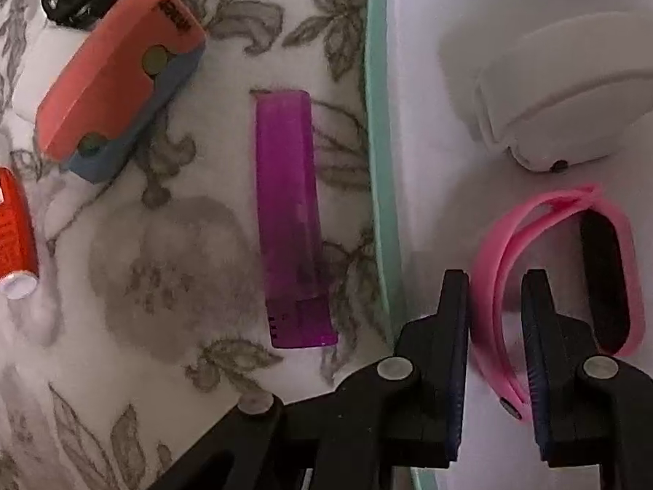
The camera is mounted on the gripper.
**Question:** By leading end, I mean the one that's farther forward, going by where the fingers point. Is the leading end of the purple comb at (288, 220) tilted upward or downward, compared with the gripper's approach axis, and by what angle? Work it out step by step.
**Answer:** Ends: upper (286, 89); lower (302, 349)
Axis, lower to upper (right, down, forward): (-0.08, -0.99, 0.14)
Fingers: (0.32, -0.42, 0.85)
Result: up by 59°

